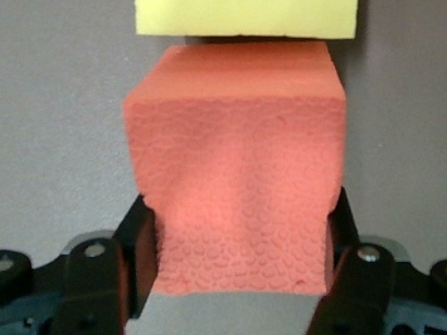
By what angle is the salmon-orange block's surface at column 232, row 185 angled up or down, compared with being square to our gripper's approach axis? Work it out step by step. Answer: Normal (right, down, forward): x=-0.09, y=0.43, z=-0.90
Fingers: x=0.10, y=-0.33, z=0.94
Result: down by 6°
